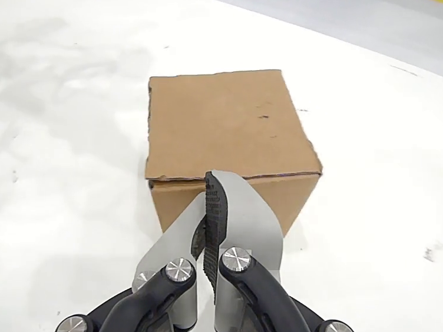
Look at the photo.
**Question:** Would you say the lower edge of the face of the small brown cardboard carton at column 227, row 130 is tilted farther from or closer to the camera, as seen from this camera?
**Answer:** closer

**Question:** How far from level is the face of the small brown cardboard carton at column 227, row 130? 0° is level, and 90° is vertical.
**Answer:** 2°

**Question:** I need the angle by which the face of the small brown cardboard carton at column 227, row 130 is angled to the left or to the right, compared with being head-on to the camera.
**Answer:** 1° right

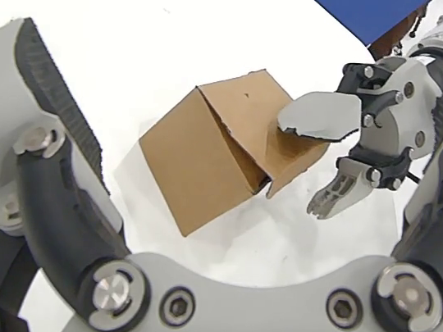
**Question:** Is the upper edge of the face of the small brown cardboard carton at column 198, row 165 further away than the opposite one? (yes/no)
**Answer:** no

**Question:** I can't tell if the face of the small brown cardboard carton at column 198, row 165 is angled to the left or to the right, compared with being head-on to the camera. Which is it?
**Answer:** left

